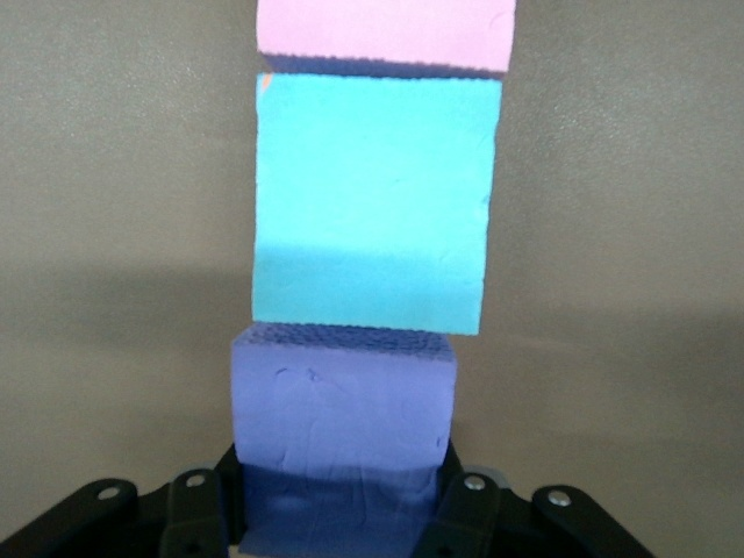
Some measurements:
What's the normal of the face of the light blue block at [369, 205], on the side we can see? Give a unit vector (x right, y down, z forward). (-0.05, 0.14, -0.99)
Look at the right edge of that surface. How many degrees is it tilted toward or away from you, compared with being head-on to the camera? 4° toward me
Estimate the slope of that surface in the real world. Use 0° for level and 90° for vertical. 1°
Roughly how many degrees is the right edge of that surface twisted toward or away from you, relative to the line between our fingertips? 3° toward me
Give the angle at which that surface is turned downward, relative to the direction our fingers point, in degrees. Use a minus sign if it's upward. 3
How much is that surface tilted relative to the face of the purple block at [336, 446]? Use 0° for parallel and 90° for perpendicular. 2°
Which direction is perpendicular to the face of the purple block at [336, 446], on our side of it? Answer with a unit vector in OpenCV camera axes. (-0.03, 0.12, -0.99)
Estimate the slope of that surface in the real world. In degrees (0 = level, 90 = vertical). 2°
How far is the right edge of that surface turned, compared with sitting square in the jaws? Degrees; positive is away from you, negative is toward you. -1
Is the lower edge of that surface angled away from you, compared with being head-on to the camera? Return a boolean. True
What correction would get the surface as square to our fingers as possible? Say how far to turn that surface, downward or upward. Turn it 2° upward
